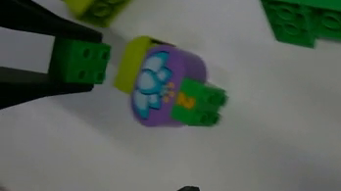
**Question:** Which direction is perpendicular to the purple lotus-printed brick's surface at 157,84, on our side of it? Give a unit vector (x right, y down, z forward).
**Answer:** x=-0.61, y=-0.08, z=-0.79

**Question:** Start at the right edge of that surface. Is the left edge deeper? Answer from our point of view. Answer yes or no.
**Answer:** yes

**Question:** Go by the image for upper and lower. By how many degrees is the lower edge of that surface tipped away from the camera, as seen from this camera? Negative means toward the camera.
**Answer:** -8

